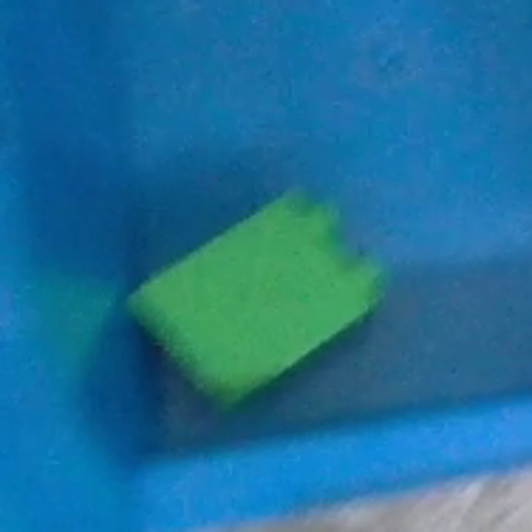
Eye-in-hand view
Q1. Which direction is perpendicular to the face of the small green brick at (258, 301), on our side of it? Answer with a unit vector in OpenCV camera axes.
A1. [-0.02, -0.19, -0.98]

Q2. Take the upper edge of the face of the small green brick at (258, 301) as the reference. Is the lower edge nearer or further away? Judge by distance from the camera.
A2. Nearer.

